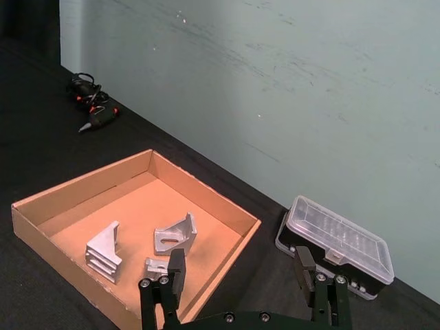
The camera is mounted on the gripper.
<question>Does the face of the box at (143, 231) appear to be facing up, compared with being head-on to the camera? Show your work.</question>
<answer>Normal (right, down, forward): [0.35, -0.80, -0.49]
Result: yep</answer>
